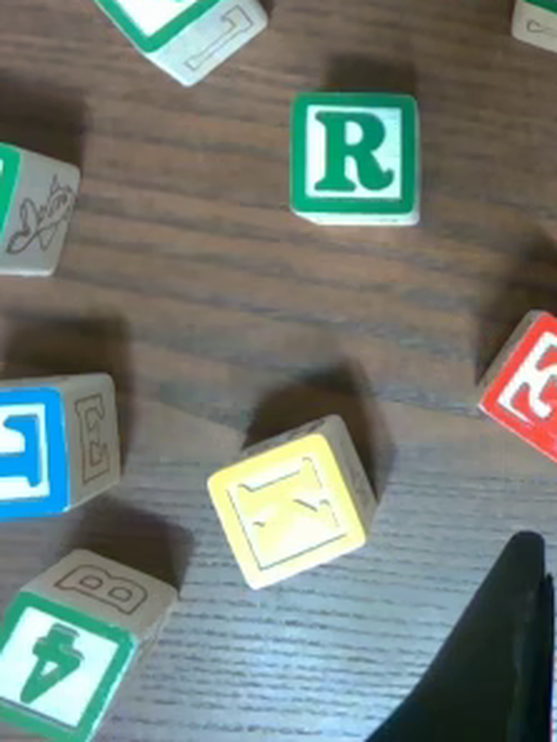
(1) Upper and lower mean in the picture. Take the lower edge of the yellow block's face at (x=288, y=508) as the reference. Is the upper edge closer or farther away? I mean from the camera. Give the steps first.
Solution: Normal (right, down, forward): (-0.20, 0.11, -0.97)
Result: Closer.
